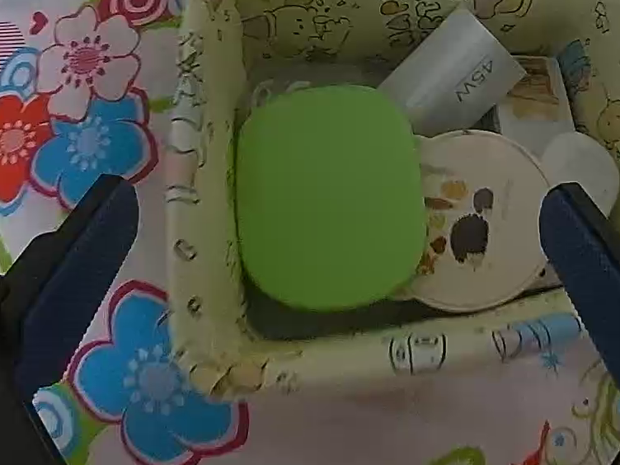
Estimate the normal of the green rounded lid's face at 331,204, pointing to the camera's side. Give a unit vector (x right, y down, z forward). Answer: (-0.07, -0.19, -0.98)
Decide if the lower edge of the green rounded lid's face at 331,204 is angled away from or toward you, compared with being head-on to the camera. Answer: Toward me.
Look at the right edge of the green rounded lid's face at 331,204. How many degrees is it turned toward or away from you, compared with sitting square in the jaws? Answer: 2° toward me.
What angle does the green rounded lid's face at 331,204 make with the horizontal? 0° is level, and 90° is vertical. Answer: 5°.
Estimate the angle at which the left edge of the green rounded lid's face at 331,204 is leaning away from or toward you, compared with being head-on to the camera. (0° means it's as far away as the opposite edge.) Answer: 2° away from me.
